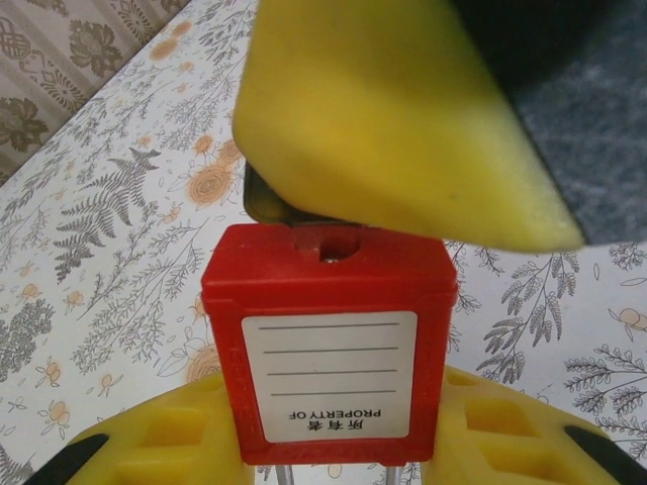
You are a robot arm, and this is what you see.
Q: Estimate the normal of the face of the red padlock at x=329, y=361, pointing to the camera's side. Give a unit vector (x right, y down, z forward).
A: x=-0.01, y=0.44, z=-0.90
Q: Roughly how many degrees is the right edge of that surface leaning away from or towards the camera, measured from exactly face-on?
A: 0°
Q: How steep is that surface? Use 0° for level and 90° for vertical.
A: 57°
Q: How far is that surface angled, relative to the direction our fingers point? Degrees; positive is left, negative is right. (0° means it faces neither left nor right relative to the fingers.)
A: 0
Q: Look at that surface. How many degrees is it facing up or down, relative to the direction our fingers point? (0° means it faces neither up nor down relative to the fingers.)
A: 0°
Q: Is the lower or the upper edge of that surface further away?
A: lower
